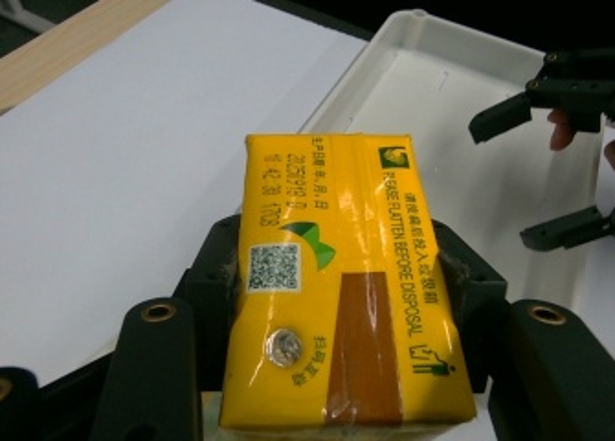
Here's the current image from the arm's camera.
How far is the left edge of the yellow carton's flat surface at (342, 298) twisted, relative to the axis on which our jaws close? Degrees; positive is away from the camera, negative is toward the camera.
-3
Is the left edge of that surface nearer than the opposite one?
Yes
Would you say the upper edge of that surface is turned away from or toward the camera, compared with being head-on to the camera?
Away
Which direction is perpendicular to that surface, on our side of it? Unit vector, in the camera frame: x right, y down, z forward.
(0.09, -0.55, -0.83)
